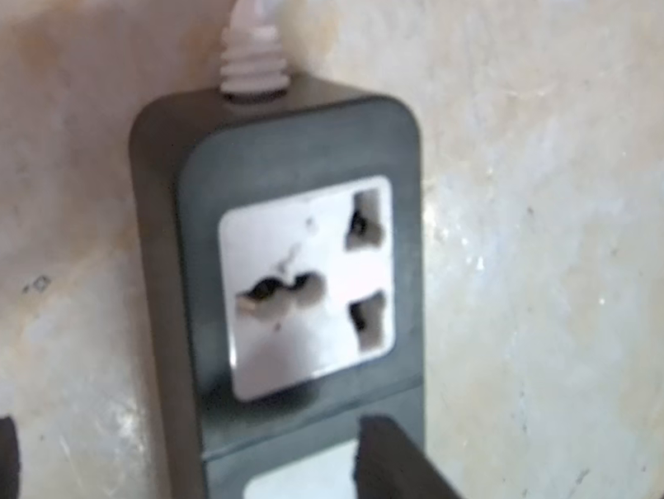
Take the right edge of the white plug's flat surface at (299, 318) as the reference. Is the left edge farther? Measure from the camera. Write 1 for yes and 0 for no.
0

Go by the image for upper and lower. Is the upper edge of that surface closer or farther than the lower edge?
Closer

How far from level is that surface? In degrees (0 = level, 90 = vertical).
0 degrees

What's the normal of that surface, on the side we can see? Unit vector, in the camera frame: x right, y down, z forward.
(0.53, 0.34, -0.78)

